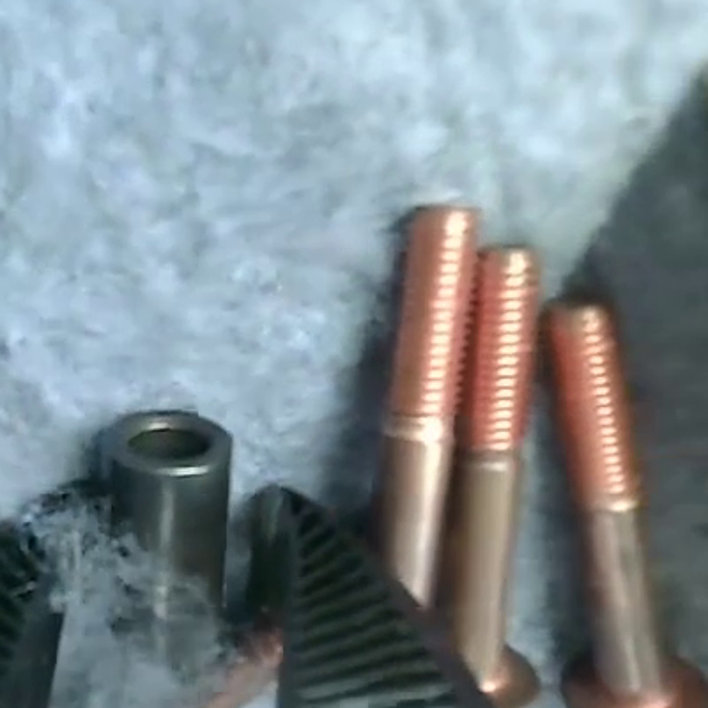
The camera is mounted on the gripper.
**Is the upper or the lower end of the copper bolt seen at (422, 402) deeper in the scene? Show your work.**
Ends: lower (401, 601); upper (444, 205)
Axis, upper to lower (right, down, forward): [-0.09, 0.98, 0.17]
Result: Lower

